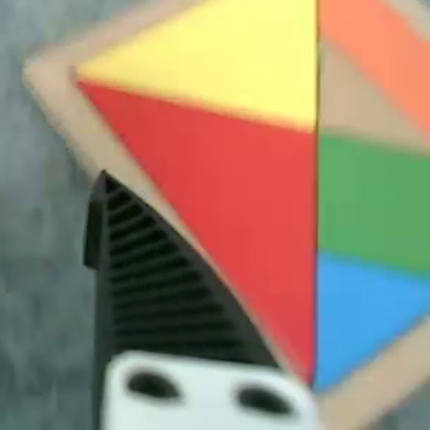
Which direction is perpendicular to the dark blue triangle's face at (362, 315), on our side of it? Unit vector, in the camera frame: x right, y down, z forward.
[0.37, -0.21, -0.91]
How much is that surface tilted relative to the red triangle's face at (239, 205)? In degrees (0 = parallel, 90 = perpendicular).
1 degree.
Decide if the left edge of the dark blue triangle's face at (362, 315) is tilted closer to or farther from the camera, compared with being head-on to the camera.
Closer.
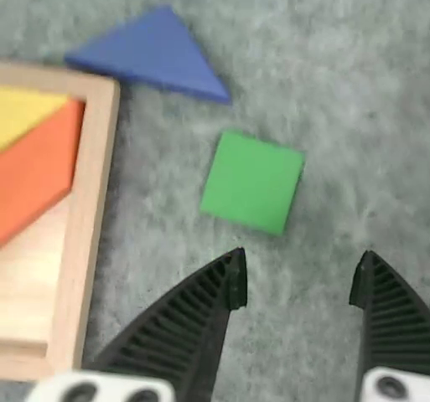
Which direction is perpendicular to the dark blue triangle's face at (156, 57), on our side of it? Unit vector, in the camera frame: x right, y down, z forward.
[-0.04, -0.07, -1.00]
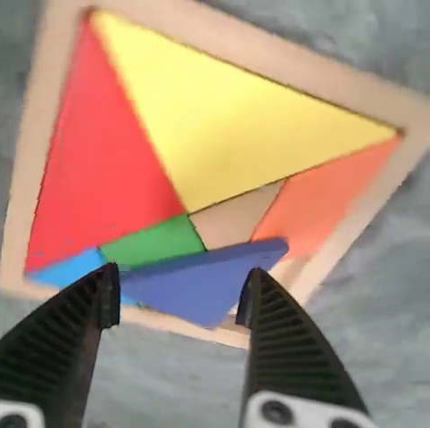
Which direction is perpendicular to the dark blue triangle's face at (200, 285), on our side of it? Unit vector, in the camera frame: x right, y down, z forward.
[0.13, 0.62, -0.77]
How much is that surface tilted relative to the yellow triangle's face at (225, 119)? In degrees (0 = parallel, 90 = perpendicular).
4 degrees.
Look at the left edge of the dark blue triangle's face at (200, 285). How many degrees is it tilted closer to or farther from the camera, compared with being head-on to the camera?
8 degrees closer.
